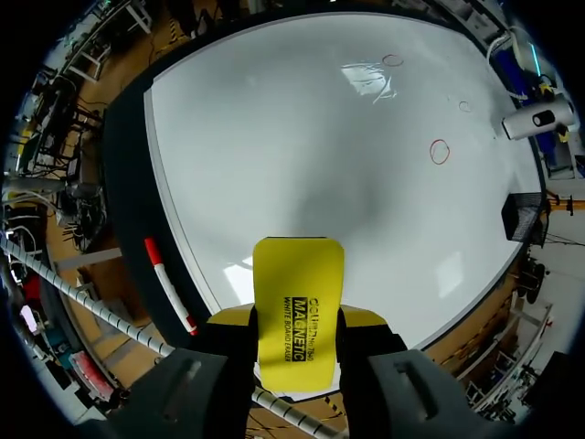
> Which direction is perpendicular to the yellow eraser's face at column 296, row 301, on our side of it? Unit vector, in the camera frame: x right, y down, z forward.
[-0.04, -0.14, -0.99]
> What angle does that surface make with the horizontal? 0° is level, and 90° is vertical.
10 deg.
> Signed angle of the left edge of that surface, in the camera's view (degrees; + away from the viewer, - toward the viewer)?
1
